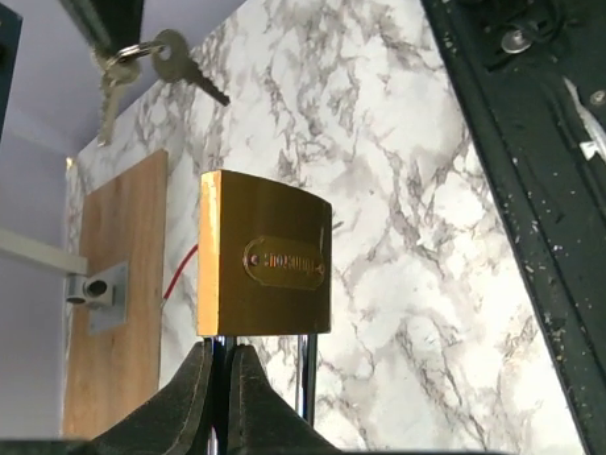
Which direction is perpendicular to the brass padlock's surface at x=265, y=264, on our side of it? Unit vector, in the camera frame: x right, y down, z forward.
(0.75, -0.07, -0.66)
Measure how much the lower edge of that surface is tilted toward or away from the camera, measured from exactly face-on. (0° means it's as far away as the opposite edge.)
toward the camera by 2 deg
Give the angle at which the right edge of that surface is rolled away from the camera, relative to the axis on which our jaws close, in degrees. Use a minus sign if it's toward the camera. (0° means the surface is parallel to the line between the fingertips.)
42
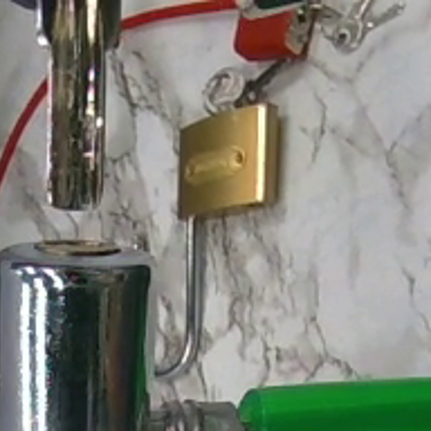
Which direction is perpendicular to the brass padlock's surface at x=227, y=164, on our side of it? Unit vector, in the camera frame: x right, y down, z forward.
(-0.64, -0.16, -0.75)
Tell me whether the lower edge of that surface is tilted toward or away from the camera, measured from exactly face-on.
toward the camera
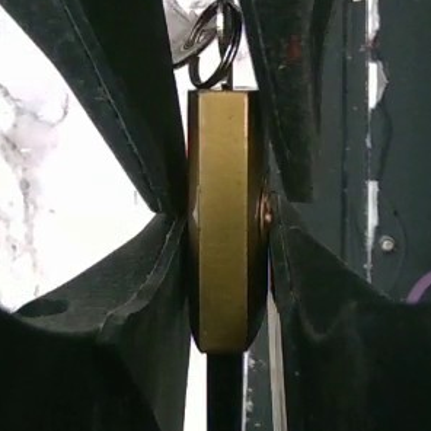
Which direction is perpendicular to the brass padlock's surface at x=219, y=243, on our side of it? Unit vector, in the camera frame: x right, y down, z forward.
(-0.12, 0.23, -0.97)
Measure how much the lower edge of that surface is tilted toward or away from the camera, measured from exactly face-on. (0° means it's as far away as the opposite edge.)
away from the camera by 16 deg
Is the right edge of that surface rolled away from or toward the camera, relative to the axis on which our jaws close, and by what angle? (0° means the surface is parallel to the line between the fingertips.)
toward the camera by 3 deg
